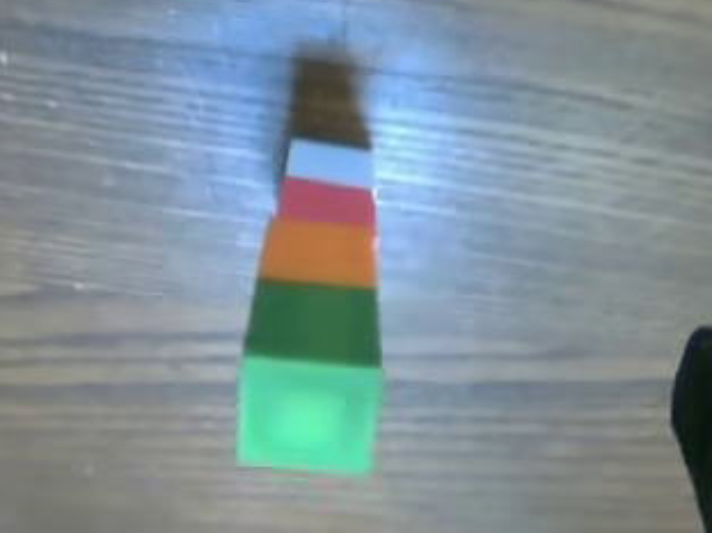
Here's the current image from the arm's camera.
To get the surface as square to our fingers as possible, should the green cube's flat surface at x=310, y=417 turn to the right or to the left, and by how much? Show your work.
Normal (right, down, forward): [0.00, 0.46, -0.89]
Fingers: [-0.04, -0.62, 0.78]
Result: Turn it 3° right.

